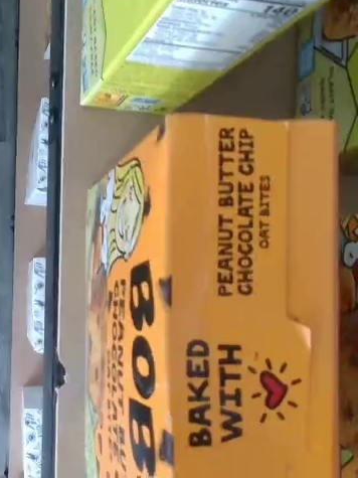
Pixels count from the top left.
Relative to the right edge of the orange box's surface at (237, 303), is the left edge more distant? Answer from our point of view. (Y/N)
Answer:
N
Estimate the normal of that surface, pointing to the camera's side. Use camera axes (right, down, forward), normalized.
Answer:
(0.28, -0.06, -0.96)
